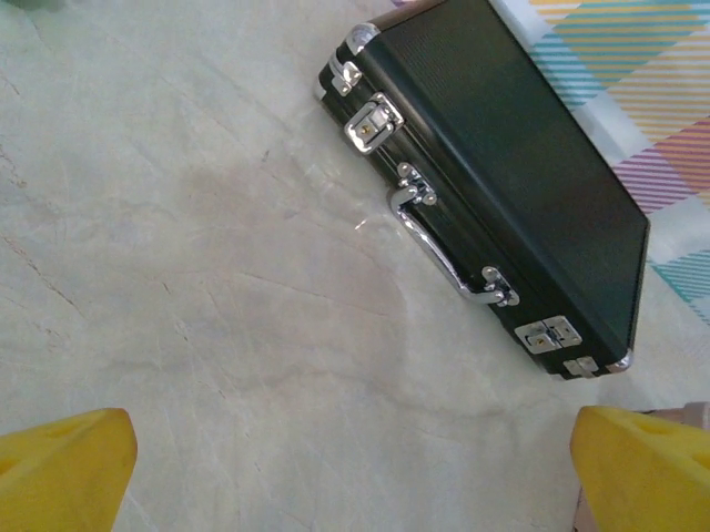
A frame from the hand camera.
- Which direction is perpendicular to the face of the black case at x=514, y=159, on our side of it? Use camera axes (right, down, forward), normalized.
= [0.55, -0.33, -0.77]
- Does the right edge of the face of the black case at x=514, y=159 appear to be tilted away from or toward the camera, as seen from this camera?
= Away.
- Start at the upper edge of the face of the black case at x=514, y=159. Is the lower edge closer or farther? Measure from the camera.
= Closer.
